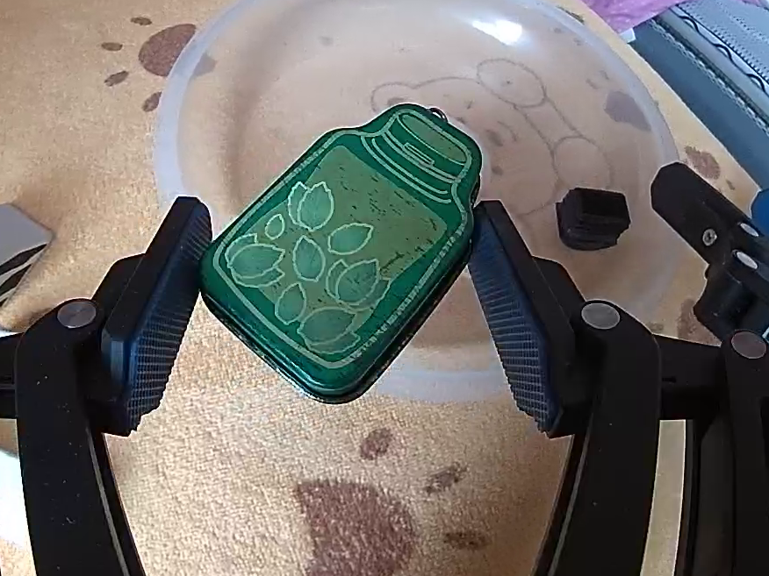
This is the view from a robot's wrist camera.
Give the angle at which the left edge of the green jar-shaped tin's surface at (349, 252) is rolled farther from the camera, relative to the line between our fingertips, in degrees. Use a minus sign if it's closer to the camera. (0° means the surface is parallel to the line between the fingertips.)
0
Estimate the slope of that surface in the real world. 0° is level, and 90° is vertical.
8°
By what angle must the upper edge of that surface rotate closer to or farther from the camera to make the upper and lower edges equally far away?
turn it closer to the camera by 19°
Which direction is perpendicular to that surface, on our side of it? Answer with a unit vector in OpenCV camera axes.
[0.10, -0.27, -0.96]
